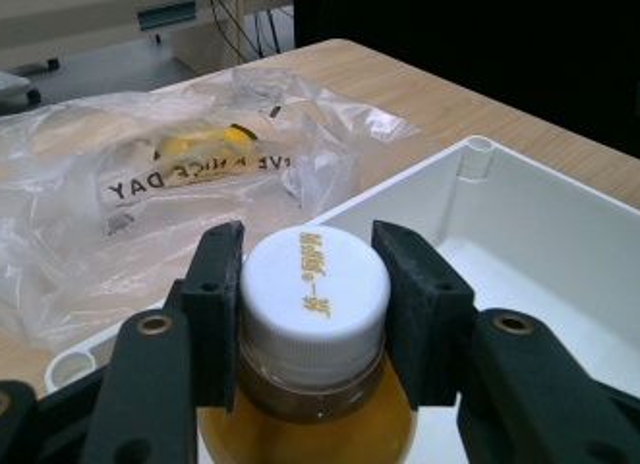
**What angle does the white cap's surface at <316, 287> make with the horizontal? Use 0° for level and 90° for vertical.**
5 degrees

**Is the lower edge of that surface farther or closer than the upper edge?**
closer

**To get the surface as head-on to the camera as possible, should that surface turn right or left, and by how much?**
turn it 6 degrees left

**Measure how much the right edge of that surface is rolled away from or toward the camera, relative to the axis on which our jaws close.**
1 degree toward

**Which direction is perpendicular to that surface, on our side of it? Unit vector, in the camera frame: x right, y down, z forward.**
(0.07, -0.78, -0.62)

